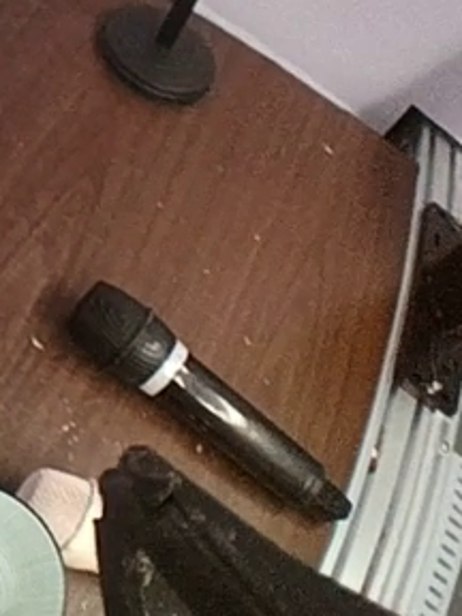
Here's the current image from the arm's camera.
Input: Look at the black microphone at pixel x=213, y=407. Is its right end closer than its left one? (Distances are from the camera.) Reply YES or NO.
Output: NO
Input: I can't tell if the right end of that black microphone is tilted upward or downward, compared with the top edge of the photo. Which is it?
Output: Down.
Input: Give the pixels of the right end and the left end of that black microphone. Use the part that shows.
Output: x=346, y=516 and x=80, y=301
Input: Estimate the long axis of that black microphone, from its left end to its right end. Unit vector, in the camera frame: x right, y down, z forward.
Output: (0.75, 0.59, 0.29)
